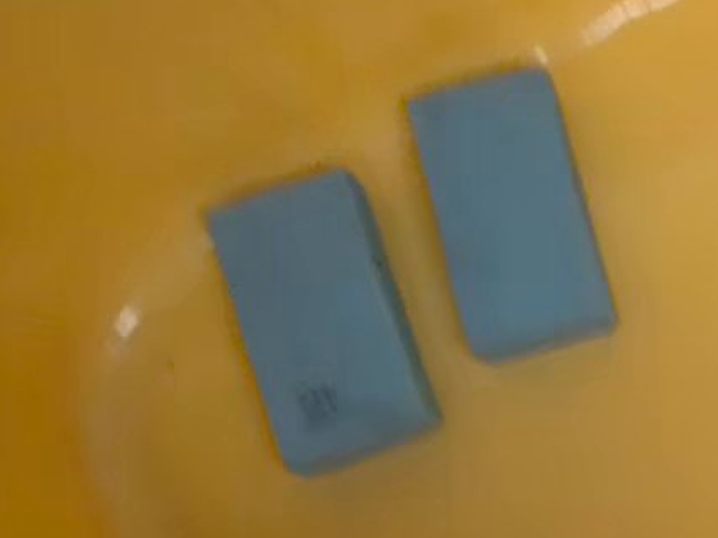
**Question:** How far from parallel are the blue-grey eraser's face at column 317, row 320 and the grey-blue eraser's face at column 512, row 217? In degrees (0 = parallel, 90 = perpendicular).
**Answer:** 2 degrees

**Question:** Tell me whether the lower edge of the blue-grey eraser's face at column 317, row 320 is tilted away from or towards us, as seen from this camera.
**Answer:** towards

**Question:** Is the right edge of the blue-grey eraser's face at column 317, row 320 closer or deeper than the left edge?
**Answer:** closer

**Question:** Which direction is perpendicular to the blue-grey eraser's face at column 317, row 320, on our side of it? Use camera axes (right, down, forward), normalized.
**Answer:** [-0.36, -0.30, -0.88]

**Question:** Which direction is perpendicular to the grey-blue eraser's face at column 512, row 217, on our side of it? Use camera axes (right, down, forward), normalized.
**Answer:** [-0.38, -0.27, -0.89]

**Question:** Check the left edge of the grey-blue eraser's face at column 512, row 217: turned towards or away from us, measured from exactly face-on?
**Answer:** away

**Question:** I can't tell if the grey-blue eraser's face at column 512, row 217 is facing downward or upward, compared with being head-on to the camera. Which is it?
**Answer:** up

